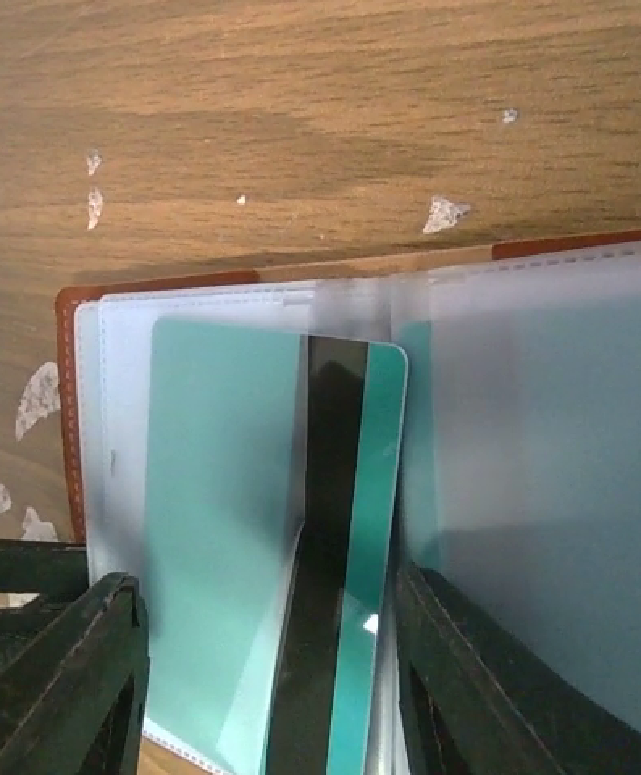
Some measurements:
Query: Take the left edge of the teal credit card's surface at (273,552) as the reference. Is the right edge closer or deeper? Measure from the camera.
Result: closer
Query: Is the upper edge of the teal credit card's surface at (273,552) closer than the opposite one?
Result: yes
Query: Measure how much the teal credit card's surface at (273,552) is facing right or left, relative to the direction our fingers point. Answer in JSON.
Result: {"direction": "left", "degrees": 38}
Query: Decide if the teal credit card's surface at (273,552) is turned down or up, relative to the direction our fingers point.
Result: up
